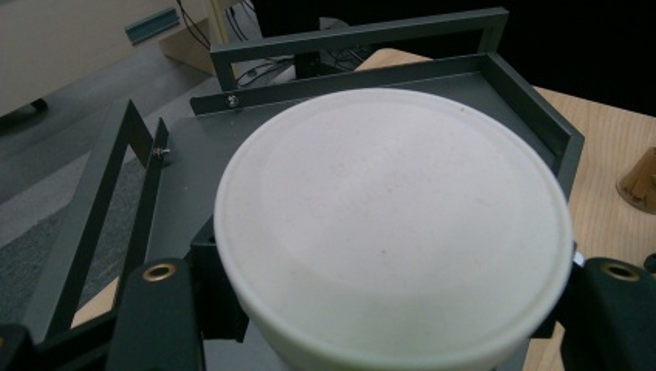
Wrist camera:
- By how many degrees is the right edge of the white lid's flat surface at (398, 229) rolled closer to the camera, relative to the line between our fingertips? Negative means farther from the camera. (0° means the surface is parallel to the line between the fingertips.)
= 1
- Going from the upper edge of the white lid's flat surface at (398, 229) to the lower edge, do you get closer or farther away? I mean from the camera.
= Closer
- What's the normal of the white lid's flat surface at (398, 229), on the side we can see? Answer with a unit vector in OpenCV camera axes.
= (-0.01, -0.63, -0.78)
